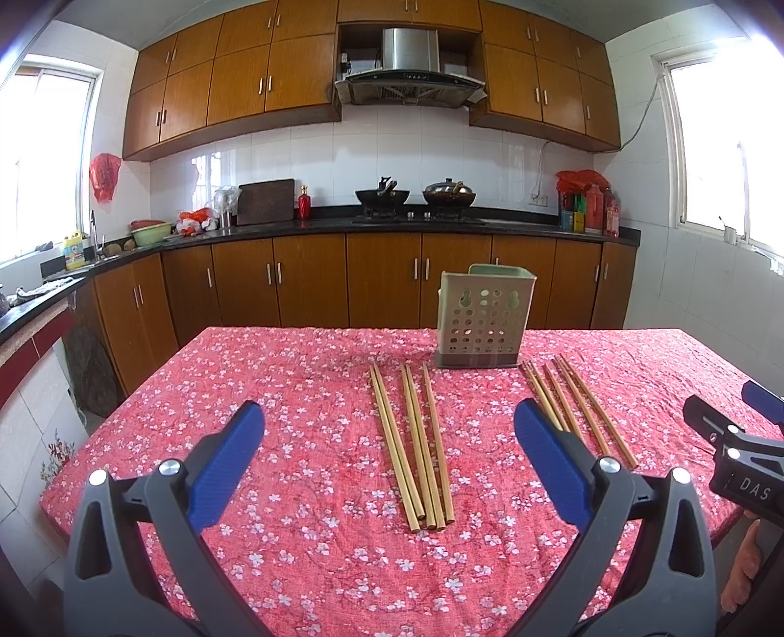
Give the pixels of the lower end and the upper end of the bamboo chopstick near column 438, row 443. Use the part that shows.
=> column 451, row 523 and column 424, row 362
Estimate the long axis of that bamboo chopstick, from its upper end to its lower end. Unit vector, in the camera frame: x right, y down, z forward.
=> x=0.00, y=0.36, z=-0.93
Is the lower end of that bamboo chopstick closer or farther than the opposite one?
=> closer
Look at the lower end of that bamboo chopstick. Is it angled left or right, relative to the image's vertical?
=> right
